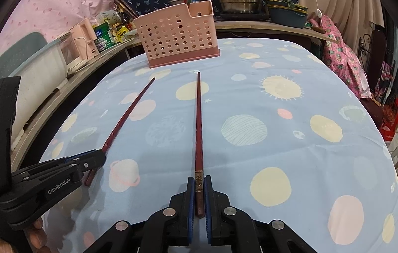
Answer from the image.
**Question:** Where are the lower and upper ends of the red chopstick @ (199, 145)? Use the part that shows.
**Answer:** (199, 217) and (198, 72)

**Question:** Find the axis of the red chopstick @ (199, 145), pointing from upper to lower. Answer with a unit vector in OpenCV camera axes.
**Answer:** (0.01, 0.67, -0.74)

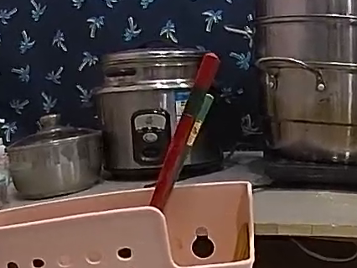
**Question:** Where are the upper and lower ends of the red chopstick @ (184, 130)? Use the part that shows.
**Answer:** (214, 53) and (156, 208)

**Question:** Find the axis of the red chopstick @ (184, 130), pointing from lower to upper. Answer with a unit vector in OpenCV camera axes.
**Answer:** (0.32, -0.94, -0.11)

